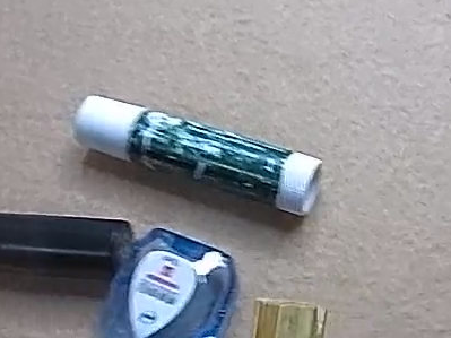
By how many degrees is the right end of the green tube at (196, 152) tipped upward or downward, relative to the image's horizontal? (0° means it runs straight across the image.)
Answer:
17° down
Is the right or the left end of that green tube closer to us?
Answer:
Right
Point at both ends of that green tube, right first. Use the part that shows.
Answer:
(318, 191) and (74, 115)
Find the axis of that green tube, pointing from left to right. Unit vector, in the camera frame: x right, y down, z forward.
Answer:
(0.91, 0.29, -0.31)
